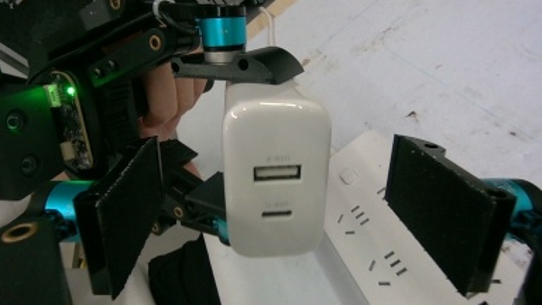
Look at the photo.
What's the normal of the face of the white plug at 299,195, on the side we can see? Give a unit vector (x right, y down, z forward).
x=0.06, y=0.35, z=-0.93
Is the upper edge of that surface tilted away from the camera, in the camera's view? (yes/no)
No.
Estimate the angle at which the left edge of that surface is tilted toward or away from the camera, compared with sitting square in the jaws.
Away by 2 degrees.
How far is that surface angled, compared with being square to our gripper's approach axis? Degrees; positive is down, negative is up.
0
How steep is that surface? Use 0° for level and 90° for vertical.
61 degrees.
